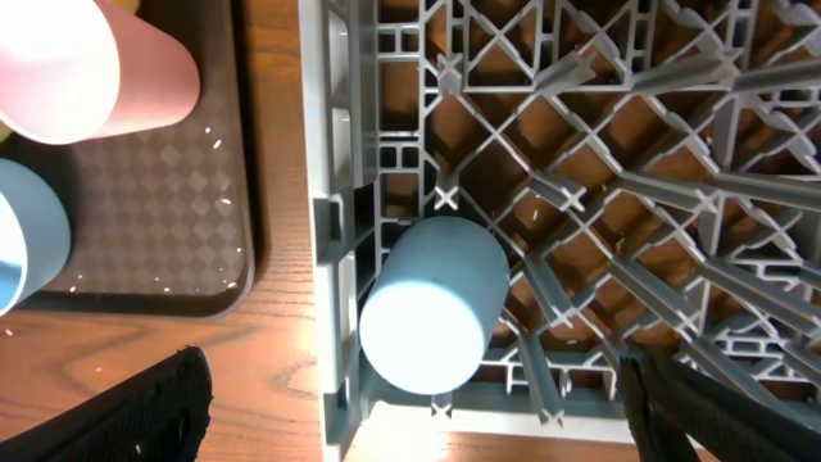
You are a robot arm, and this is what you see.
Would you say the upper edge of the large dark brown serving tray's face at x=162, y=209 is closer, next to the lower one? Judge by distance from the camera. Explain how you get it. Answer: Normal (right, down, forward): (-0.10, 0.23, -0.97)
Result: yep
